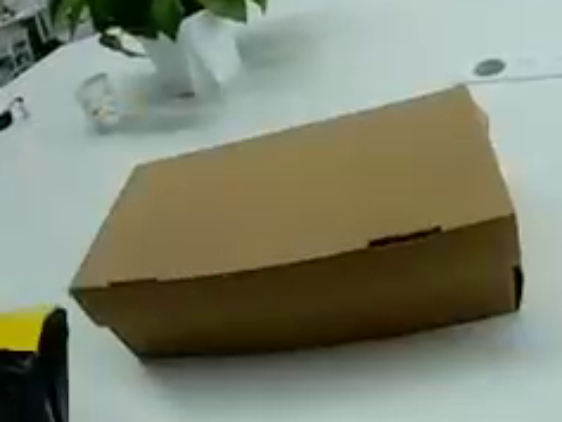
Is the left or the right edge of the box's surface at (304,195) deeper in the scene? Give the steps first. Normal (right, down, forward): [-0.36, -0.73, -0.59]
Result: The left edge
